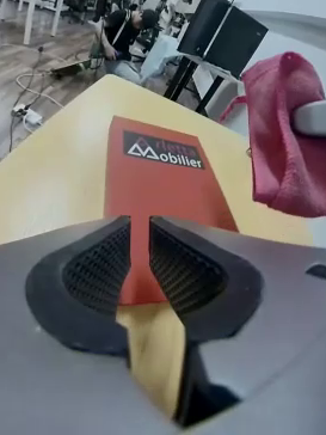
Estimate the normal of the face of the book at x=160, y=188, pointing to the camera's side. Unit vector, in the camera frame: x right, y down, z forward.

x=0.44, y=-0.40, z=-0.80

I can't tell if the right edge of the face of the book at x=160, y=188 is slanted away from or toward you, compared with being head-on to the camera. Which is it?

Away from me.

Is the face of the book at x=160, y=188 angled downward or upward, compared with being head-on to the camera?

Upward.

